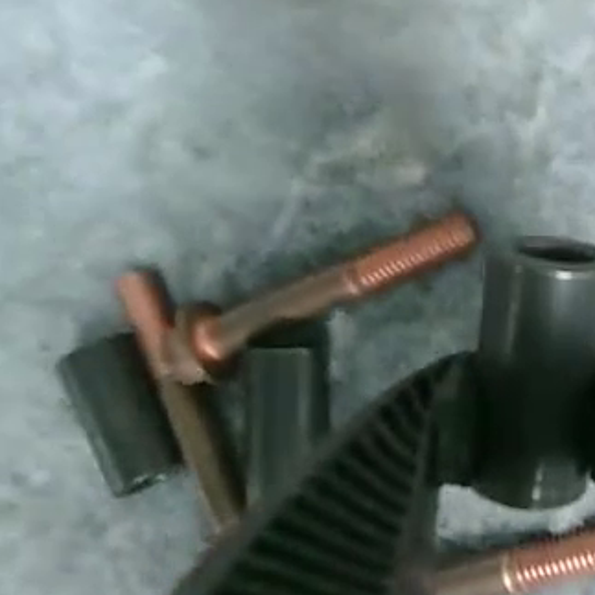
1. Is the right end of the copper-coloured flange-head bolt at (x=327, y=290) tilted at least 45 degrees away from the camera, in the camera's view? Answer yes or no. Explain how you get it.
Ends: right (x=477, y=231); left (x=159, y=356)
Axis, left to right (right, down, forward): x=0.85, y=-0.34, z=-0.41
Result: no
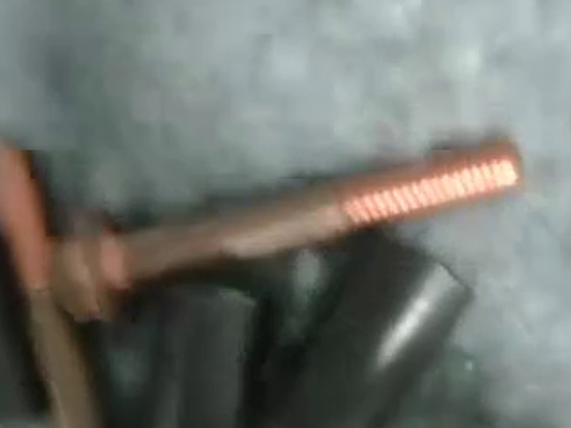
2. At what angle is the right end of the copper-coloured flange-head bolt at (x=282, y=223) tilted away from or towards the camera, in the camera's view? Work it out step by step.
Ends: right (x=521, y=163); left (x=51, y=281)
Axis, left to right (right, down, forward): x=0.97, y=-0.24, z=-0.07
Result: 5 degrees towards
